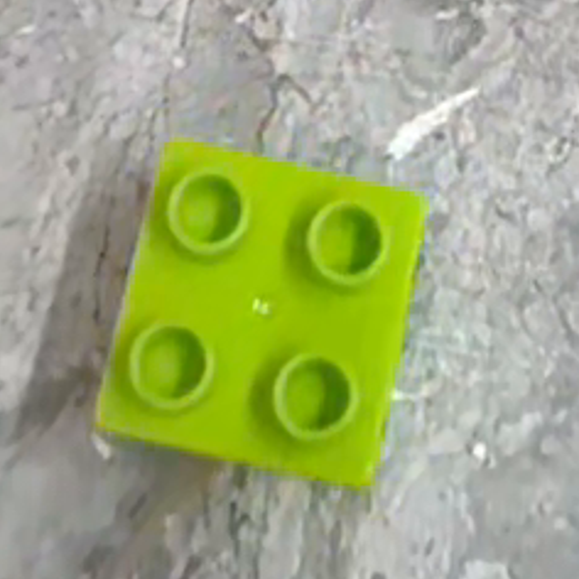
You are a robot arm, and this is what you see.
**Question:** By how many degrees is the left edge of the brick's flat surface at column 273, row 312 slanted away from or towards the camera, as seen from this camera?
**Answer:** 10° away

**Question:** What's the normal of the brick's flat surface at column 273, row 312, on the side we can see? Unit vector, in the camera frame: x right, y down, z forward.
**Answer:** x=-0.16, y=-0.03, z=-0.99

